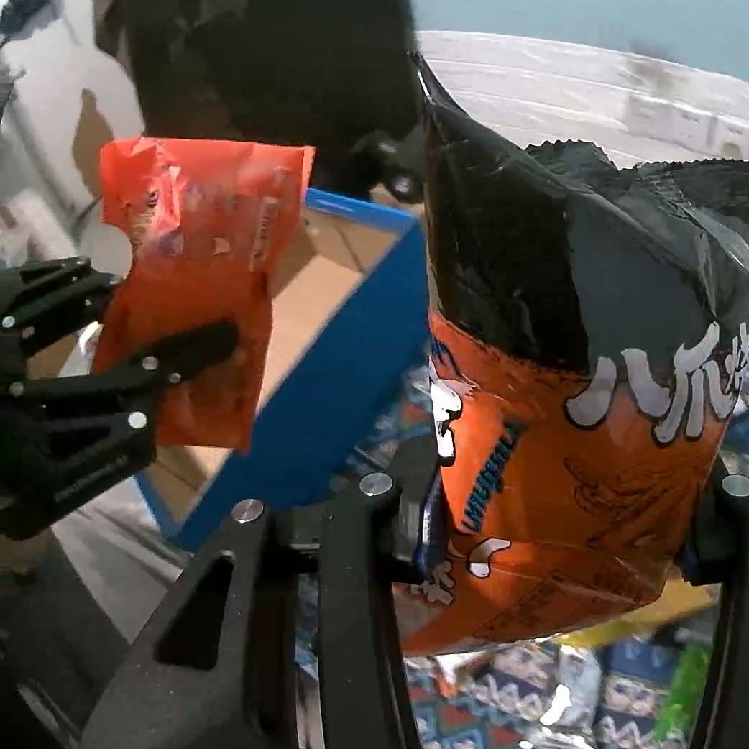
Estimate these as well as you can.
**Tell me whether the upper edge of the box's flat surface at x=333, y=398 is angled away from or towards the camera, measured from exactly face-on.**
towards the camera

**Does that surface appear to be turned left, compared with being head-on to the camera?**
no

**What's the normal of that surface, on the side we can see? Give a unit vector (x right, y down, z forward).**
x=0.71, y=0.38, z=-0.59

